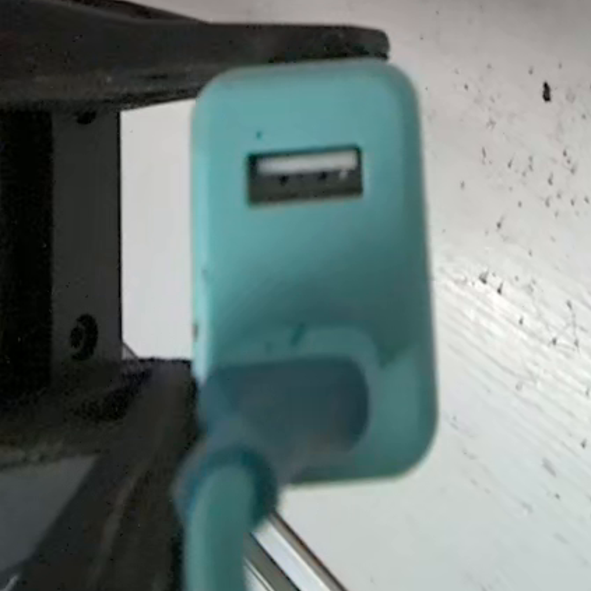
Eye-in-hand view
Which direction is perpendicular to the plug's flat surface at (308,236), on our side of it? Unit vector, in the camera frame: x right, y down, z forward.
x=-0.12, y=0.18, z=-0.98
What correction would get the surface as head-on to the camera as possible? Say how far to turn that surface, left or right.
Turn it right by 6°.
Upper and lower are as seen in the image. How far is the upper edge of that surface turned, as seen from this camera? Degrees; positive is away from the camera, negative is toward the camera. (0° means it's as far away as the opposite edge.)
-8
